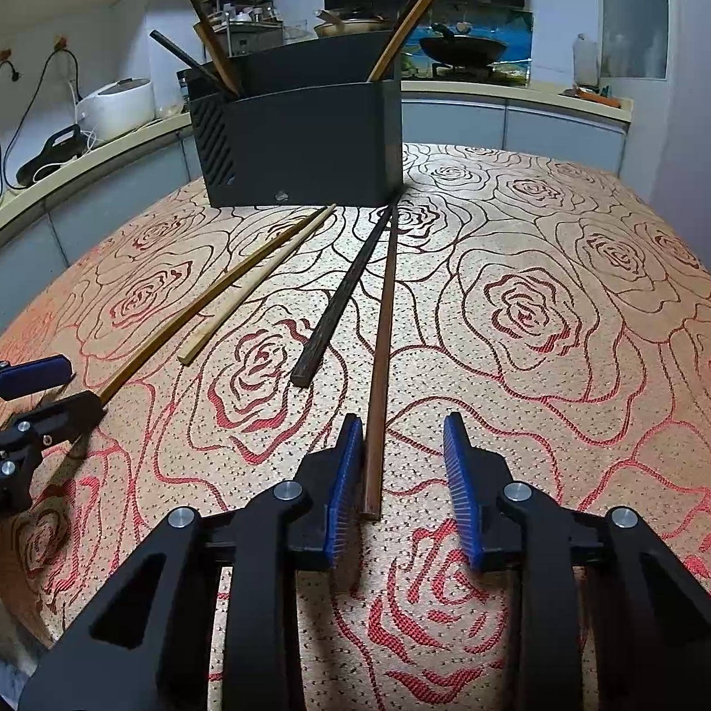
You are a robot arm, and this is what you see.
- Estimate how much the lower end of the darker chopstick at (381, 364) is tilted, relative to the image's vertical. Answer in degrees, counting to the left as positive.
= 5
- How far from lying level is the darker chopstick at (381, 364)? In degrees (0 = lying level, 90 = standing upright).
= 1°
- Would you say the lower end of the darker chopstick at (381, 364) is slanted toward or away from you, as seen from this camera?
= toward me
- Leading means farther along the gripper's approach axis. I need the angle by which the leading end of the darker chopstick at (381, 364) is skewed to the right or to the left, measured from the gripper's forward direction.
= 1° to the right
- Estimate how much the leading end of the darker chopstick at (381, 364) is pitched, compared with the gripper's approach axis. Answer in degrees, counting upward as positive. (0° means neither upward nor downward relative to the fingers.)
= 27
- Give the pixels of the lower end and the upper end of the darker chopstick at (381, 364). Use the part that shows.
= (369, 520) and (396, 207)
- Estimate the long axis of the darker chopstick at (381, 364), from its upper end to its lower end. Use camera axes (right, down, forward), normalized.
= x=-0.11, y=0.70, z=-0.71
